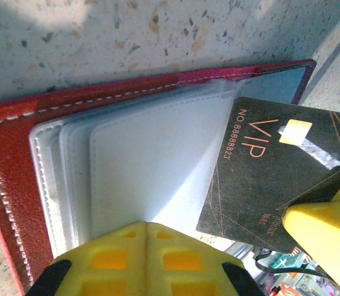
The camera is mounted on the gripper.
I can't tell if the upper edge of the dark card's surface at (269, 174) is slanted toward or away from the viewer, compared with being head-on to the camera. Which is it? toward
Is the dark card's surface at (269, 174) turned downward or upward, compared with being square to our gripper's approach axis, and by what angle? 3 deg down
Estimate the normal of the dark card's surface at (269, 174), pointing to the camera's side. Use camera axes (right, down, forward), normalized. (-0.09, 0.50, -0.86)
